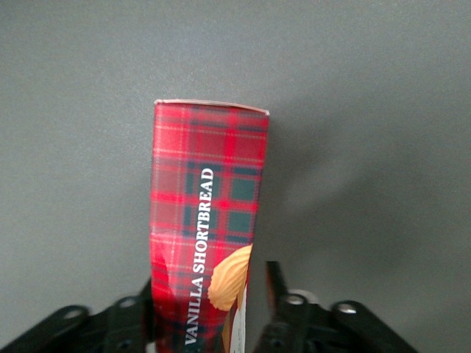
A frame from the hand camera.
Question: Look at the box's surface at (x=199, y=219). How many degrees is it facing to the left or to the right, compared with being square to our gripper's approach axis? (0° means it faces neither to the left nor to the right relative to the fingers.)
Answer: left by 2 deg

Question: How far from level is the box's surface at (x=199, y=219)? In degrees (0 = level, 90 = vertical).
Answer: 1 deg

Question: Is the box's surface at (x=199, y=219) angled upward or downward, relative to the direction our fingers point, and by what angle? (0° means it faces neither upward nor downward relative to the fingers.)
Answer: down by 1 deg

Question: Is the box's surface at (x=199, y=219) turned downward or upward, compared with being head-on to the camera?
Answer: down

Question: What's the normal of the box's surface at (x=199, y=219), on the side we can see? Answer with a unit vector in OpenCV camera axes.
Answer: x=-0.03, y=0.17, z=-0.99

